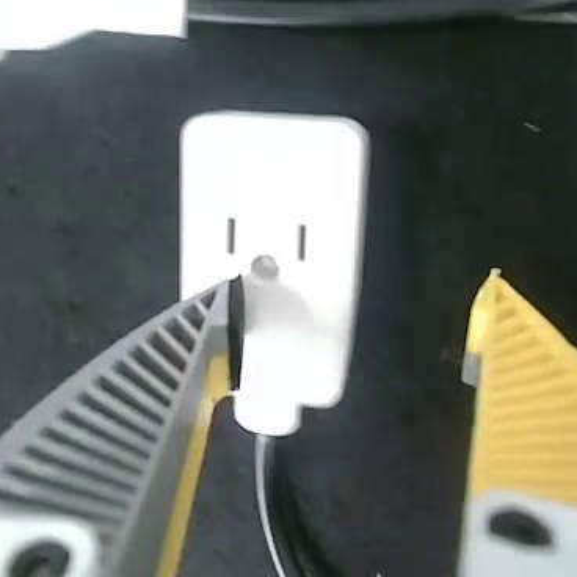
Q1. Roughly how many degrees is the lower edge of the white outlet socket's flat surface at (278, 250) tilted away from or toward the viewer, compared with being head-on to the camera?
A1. Away from the viewer by 13 degrees.

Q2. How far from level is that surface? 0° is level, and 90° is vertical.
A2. 4 degrees.

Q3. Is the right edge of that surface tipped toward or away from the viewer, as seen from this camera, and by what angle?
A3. Toward the viewer by 7 degrees.

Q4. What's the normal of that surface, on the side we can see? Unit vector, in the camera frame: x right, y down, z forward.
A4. x=-0.10, y=0.27, z=-0.96

